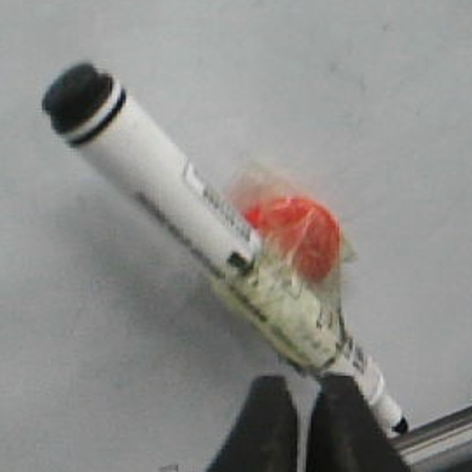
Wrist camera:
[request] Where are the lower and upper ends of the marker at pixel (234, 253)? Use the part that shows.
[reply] (408, 428) and (58, 77)
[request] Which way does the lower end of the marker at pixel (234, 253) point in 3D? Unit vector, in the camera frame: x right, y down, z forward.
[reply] (0.58, 0.59, 0.56)
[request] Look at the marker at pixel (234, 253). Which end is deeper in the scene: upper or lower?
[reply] Lower
